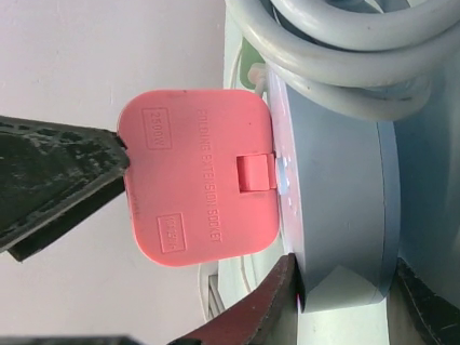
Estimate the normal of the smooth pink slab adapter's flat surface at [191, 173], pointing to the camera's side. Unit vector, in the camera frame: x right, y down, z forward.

(0.07, -0.05, -1.00)

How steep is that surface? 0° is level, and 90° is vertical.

82 degrees

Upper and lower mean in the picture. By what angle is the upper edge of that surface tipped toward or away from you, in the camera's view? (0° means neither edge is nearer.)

Away by 3 degrees

